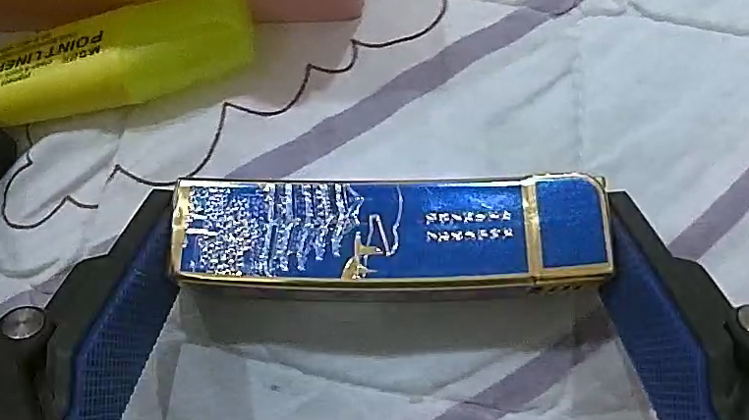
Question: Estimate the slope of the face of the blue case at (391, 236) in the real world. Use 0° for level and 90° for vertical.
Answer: 1°.

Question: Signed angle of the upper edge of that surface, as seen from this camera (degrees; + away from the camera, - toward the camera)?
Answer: 14

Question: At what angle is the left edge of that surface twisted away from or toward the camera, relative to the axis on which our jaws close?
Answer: Away from the camera by 3°.

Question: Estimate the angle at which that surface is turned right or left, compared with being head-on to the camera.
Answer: Left by 2°.

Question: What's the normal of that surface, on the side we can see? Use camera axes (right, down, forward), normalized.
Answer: (-0.07, -0.28, -0.96)

